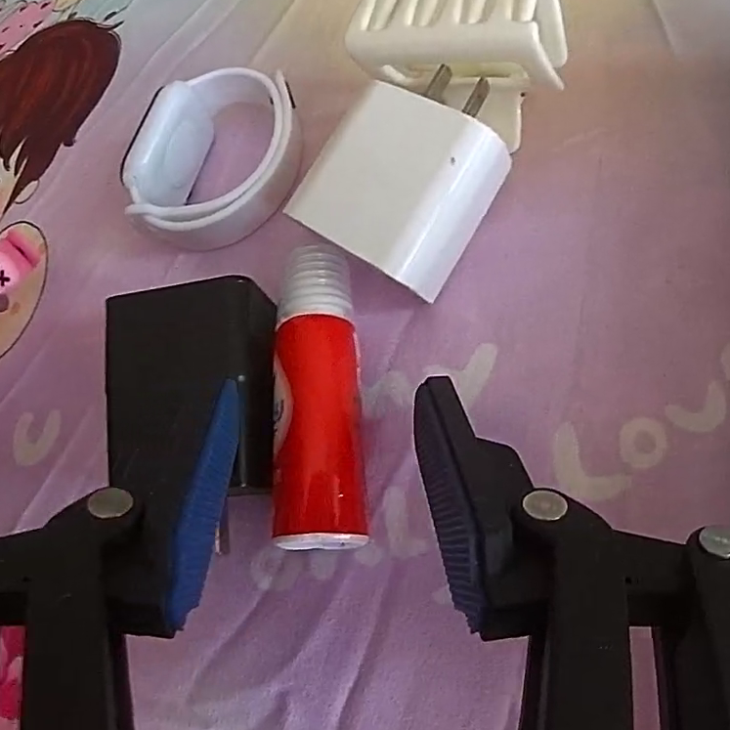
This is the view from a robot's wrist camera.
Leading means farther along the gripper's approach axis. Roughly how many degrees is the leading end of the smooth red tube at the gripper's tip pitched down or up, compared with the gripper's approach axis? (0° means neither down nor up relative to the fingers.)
39 deg up.
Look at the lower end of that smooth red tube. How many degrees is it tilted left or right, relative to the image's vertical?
1 deg right.
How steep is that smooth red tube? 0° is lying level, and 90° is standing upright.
4 deg.
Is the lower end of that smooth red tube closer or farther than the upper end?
Closer.
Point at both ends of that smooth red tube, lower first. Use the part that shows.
320,550 and 314,244
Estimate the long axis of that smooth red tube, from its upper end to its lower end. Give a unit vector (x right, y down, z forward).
[0.06, 0.91, -0.41]
